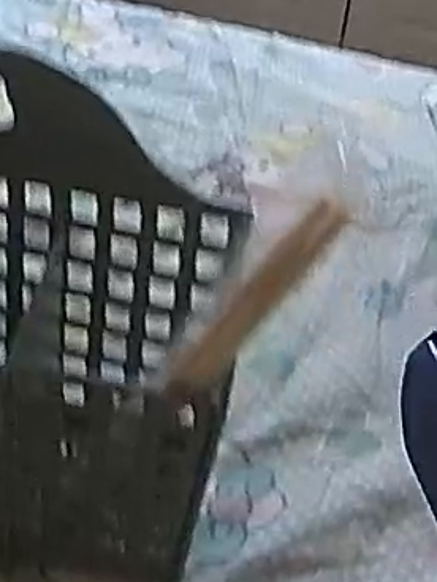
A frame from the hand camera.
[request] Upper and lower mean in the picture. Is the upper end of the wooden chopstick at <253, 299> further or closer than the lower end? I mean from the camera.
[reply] Closer
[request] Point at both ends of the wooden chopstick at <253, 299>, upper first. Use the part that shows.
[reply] <339, 201> and <166, 394>
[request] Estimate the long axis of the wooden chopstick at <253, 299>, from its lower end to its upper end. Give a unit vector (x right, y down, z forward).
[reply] [0.44, -0.53, -0.72]
